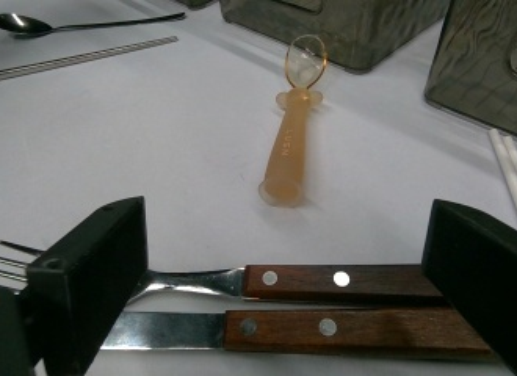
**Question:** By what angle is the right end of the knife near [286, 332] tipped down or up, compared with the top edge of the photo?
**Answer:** 0 deg

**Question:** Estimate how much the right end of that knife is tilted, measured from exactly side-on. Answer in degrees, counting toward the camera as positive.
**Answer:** 5

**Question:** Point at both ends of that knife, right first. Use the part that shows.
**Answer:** [487, 331] and [105, 333]

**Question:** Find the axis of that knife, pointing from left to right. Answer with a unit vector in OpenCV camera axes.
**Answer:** [0.99, -0.07, -0.13]

